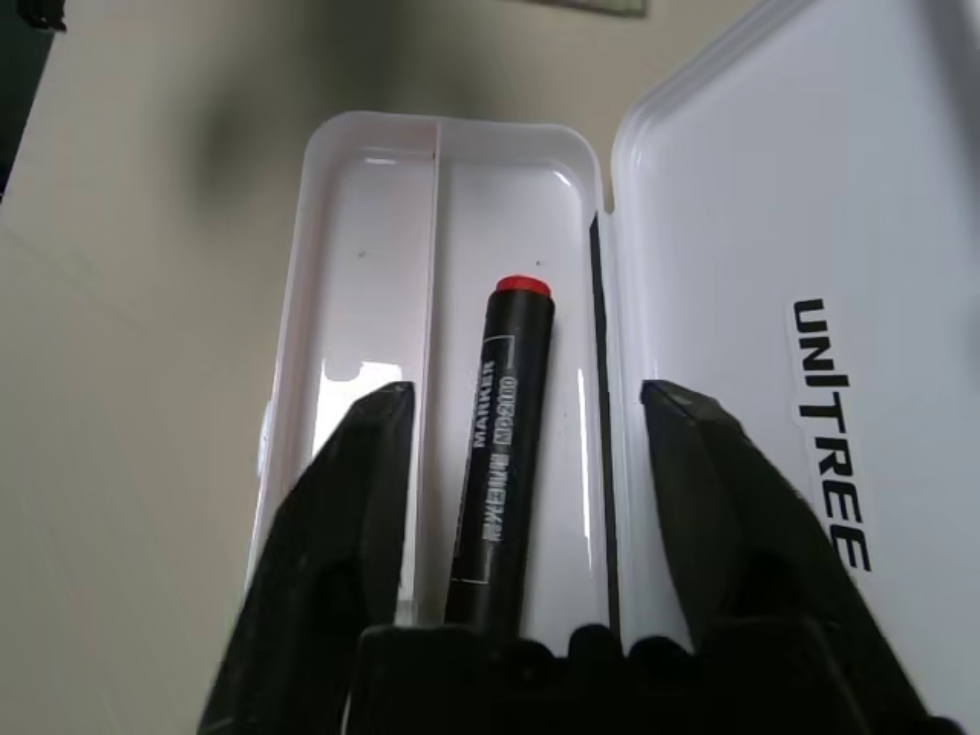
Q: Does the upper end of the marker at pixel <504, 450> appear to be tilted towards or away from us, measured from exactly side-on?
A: Away
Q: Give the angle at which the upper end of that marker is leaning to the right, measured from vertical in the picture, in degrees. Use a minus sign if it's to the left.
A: 8
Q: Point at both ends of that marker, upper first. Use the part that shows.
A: <527, 276> and <479, 635>
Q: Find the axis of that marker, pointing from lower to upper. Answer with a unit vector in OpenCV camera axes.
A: [0.14, -0.94, 0.32]
